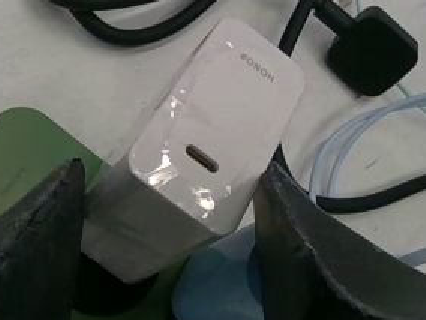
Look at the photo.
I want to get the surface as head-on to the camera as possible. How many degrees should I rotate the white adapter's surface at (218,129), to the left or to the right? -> turn it left by 27°
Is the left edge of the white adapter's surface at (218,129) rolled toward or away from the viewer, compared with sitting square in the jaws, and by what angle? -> toward by 23°
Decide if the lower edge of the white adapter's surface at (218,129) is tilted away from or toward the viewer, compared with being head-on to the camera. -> toward
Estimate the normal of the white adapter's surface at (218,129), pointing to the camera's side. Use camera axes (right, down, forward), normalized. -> (0.41, -0.35, -0.84)
